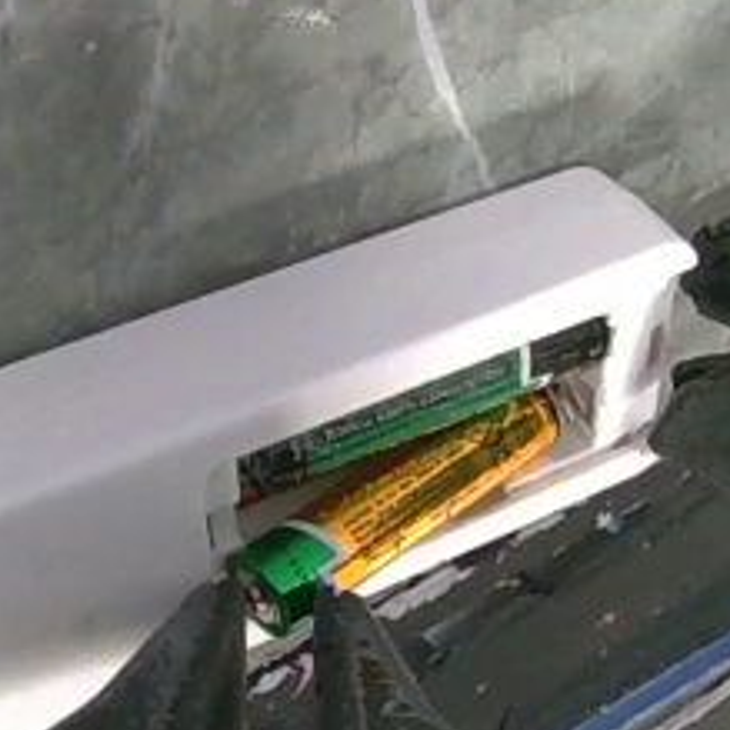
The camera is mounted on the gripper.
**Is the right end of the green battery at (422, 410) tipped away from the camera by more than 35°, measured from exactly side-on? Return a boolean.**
False

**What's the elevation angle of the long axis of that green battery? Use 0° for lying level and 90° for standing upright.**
1°

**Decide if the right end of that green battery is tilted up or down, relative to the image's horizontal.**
Up

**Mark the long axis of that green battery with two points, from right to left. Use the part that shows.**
(610, 334) and (237, 485)

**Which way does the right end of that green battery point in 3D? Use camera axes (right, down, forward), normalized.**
(0.87, -0.34, 0.35)

